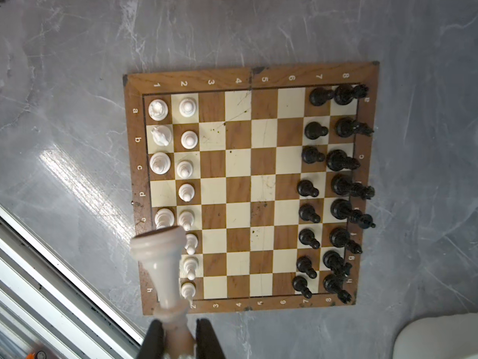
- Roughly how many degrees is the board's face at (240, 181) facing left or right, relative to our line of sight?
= 14° right
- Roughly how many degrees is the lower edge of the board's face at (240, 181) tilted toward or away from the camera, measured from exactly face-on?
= 12° away
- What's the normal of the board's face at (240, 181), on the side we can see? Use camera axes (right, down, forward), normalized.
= x=0.23, y=0.20, z=-0.95
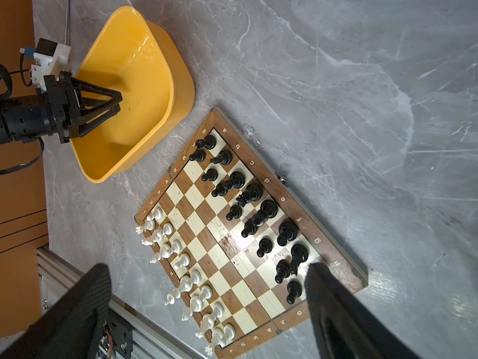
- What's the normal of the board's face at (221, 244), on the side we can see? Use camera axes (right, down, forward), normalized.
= x=-0.43, y=0.22, z=-0.87
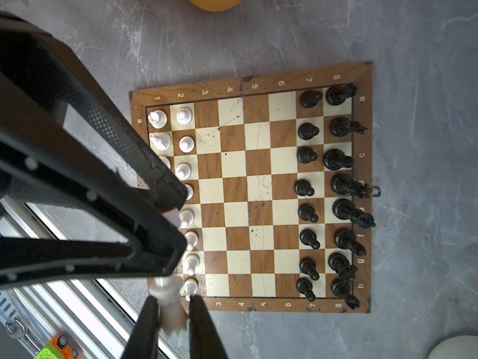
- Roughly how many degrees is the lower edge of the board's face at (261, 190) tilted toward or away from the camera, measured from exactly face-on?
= 12° away
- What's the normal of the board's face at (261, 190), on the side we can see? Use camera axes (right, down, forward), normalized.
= x=0.12, y=0.16, z=-0.98
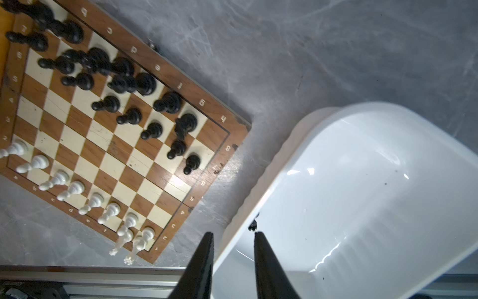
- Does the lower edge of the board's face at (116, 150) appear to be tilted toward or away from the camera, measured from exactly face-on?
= away
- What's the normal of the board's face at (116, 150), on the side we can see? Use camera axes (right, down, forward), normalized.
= x=-0.06, y=0.35, z=-0.94
